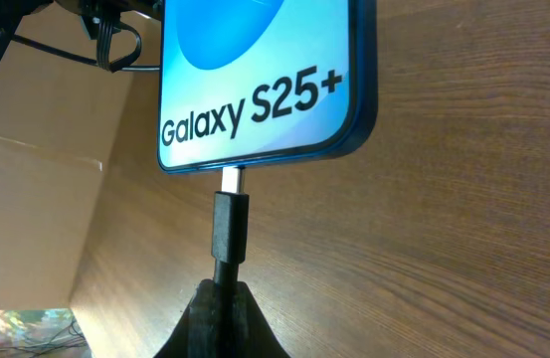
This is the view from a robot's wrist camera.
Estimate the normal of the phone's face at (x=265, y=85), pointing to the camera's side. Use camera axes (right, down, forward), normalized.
[-0.64, -0.07, -0.76]

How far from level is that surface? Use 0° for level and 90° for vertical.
8°

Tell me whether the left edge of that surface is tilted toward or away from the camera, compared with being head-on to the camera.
away

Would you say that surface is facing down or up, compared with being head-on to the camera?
up

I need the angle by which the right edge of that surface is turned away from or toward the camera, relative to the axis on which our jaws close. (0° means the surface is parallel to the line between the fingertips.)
toward by 48°

